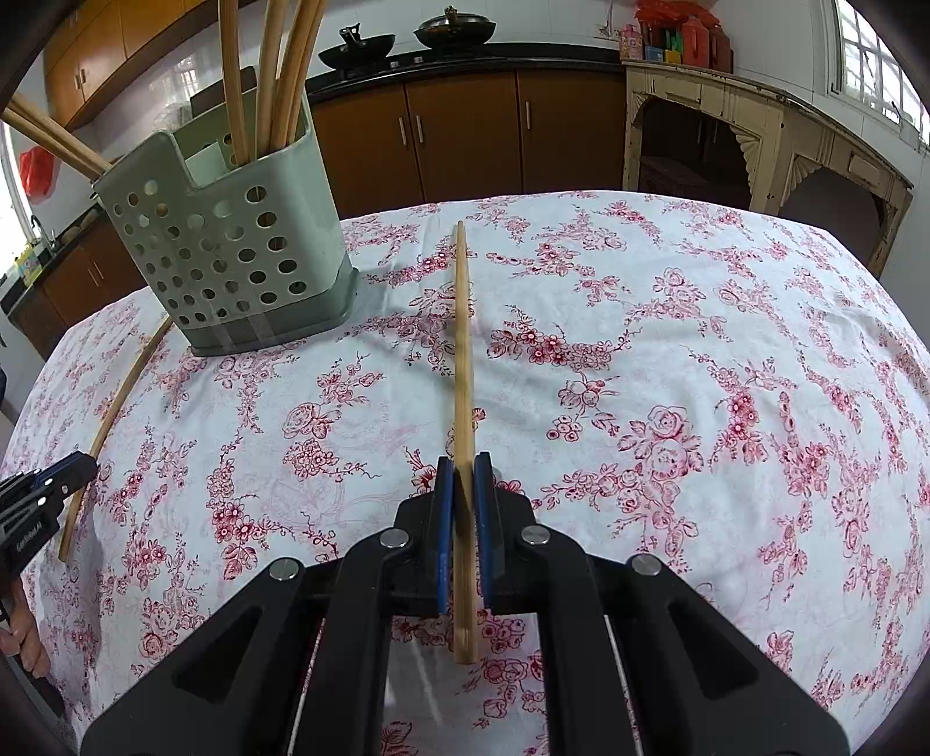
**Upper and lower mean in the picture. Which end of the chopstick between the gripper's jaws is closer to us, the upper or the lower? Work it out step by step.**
Ends: upper <461, 220>; lower <466, 663>
Axis, lower to upper (right, down, forward): (-0.01, -0.77, 0.64)
Result: the lower end

